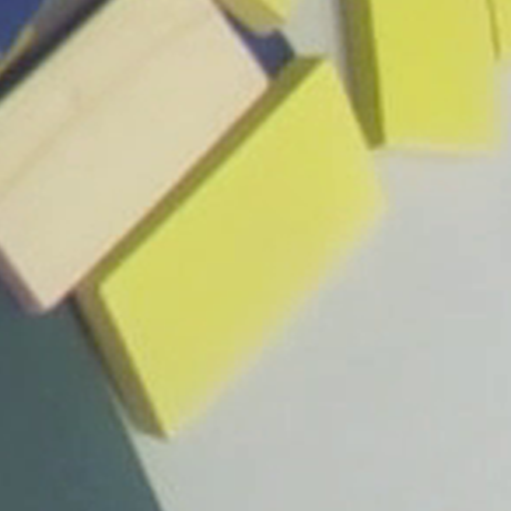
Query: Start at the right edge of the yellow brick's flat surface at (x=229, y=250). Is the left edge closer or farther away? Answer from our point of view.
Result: closer
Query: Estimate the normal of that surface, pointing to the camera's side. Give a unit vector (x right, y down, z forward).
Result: (0.62, 0.01, -0.78)
